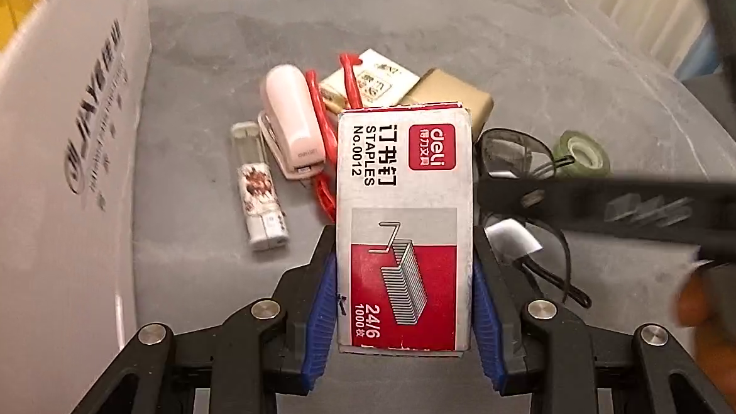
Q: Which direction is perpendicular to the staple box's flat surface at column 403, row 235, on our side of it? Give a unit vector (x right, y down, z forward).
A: [-0.23, -0.02, -0.97]
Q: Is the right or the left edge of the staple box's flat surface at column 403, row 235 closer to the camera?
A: The right edge.
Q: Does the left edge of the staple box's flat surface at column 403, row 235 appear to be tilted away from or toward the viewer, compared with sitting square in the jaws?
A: Away from the viewer.
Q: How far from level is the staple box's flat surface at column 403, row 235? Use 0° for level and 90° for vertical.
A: 41°.
